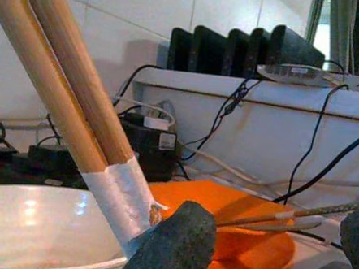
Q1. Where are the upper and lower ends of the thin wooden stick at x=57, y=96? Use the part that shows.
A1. x=5, y=0 and x=97, y=172

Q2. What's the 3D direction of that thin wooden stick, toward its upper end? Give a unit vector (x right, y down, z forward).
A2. (-0.35, -0.92, -0.17)

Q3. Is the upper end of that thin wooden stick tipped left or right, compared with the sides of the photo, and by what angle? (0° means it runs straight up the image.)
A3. 28° left

